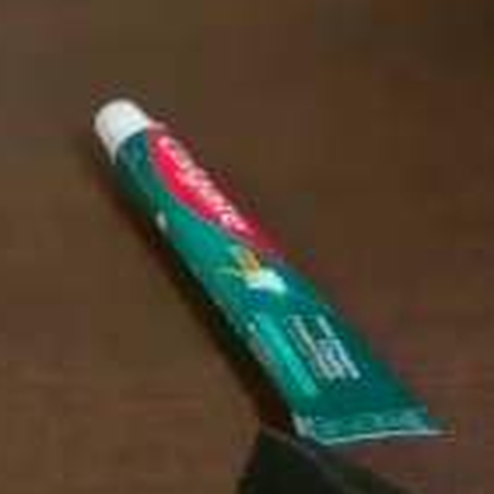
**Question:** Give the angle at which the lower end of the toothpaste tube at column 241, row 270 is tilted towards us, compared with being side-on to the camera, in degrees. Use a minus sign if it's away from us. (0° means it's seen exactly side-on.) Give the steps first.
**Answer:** Ends: lower column 397, row 454; upper column 104, row 110
Axis, upper to lower (right, down, forward): x=0.49, y=0.63, z=-0.61
Result: 38

